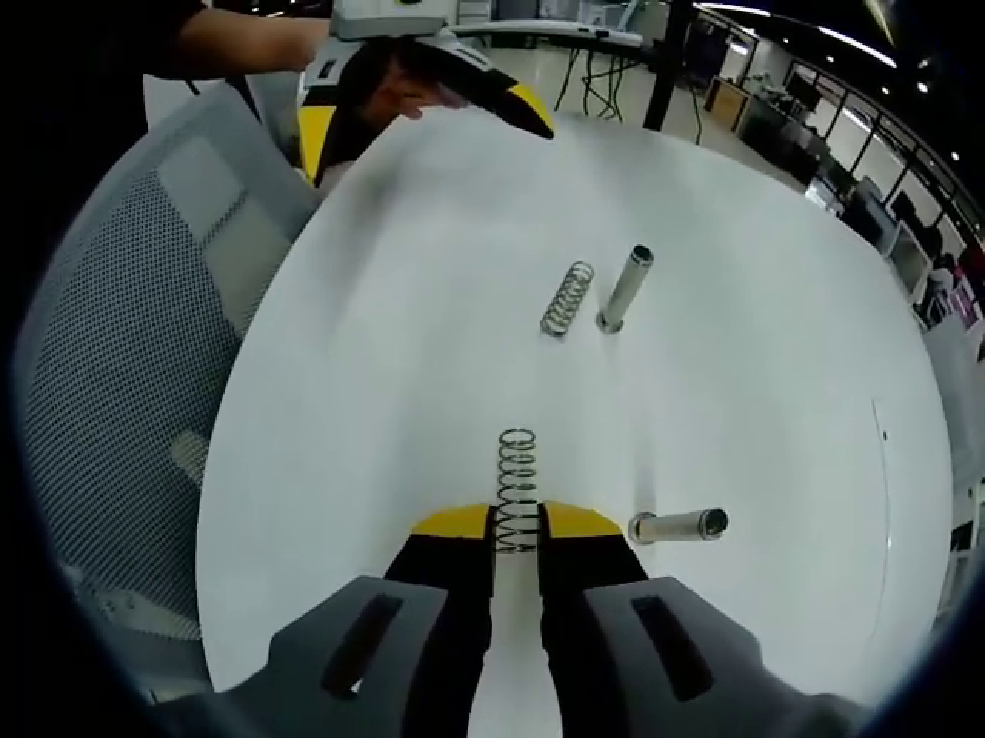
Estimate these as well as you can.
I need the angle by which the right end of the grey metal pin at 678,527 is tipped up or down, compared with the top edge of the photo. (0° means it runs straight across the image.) 4° up
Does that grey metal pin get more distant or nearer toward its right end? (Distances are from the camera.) nearer
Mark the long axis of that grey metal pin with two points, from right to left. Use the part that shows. 728,522 and 628,529
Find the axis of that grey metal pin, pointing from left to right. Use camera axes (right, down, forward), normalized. x=0.03, y=-0.45, z=-0.89
